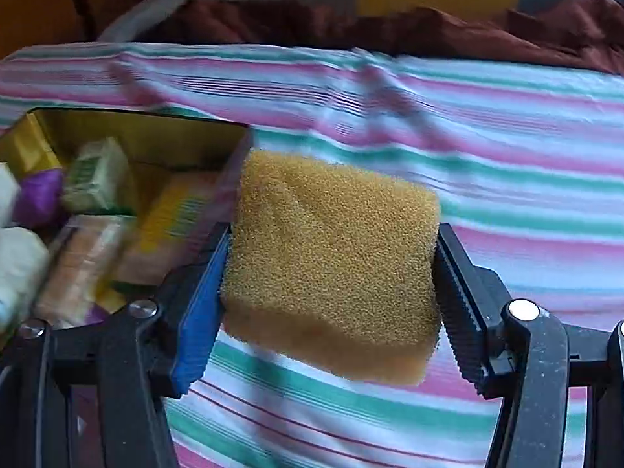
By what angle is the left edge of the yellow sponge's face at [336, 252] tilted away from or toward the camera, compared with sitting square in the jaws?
1° toward the camera
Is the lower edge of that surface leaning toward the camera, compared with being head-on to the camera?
yes
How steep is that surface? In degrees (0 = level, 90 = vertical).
12°
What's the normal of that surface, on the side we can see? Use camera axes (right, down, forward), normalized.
[-0.01, -0.47, -0.88]
